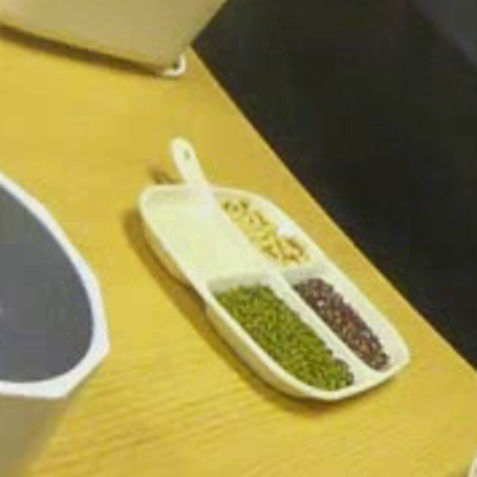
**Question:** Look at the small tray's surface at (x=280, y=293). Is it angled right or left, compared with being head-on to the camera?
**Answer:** Right

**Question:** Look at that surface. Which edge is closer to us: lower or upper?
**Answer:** Lower

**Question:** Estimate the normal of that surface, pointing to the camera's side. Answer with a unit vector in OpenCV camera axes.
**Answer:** [0.54, -0.73, -0.43]

